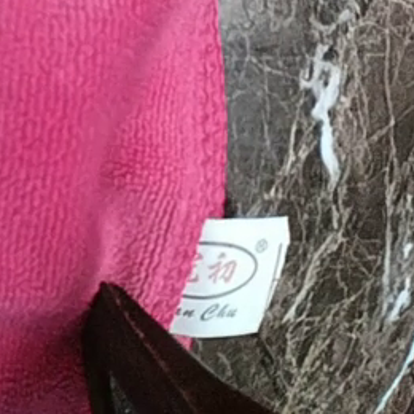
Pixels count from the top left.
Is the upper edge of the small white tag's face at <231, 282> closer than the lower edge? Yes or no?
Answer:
yes
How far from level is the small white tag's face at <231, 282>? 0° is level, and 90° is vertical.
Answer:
4°
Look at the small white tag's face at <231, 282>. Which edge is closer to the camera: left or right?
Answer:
left
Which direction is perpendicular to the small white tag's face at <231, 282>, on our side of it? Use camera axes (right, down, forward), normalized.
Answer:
(0.56, 0.27, -0.79)
